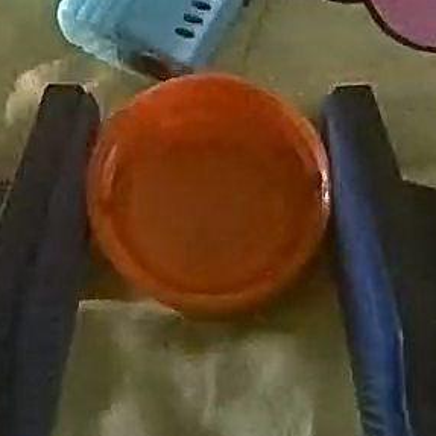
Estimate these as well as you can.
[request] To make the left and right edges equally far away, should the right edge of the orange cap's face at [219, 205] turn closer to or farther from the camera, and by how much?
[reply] turn it farther from the camera by 6°
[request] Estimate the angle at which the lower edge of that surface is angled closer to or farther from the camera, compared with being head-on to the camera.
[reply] closer by 4°
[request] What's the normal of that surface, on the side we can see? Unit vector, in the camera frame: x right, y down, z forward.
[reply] x=-0.11, y=-0.05, z=-0.99
